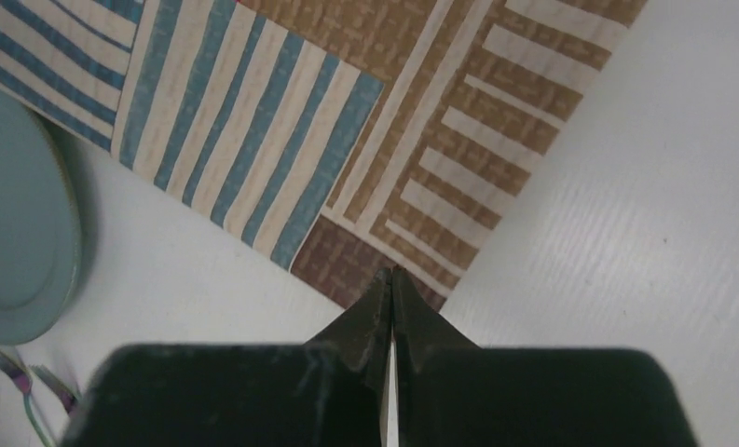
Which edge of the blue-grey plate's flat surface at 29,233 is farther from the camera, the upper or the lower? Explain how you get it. Normal (right, down, forward): (-0.32, 0.16, -0.93)
Result: lower
